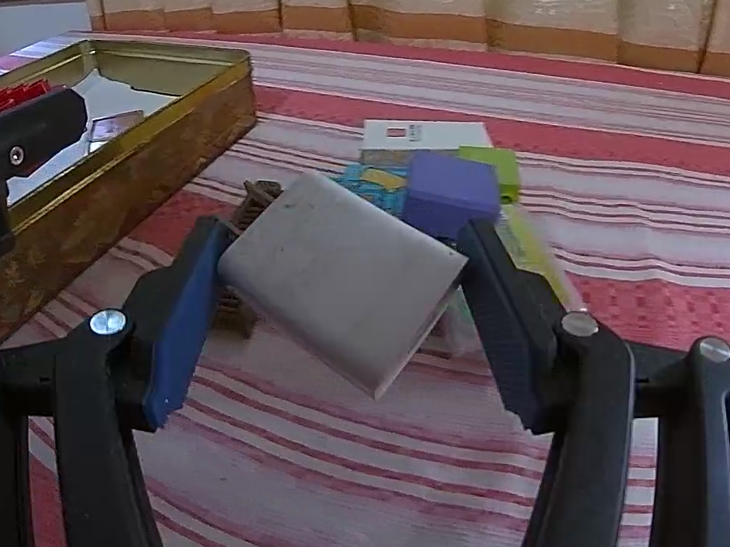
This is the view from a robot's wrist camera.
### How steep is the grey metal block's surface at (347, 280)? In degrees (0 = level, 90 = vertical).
26 degrees

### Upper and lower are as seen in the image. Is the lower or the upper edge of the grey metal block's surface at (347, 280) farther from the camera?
upper

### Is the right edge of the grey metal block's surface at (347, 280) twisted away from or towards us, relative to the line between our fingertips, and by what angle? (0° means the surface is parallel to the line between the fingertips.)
5 degrees towards

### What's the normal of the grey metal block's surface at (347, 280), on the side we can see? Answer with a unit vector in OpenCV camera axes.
x=-0.04, y=-0.37, z=-0.93

